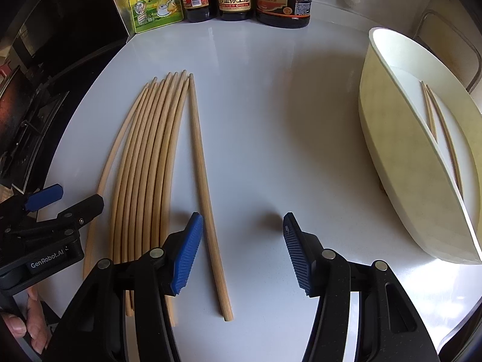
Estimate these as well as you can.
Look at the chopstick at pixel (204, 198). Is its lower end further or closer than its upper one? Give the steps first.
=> Ends: lower (230, 320); upper (192, 73)
Axis, upper to lower (right, down, forward): (0.21, 0.92, -0.35)
Result: closer
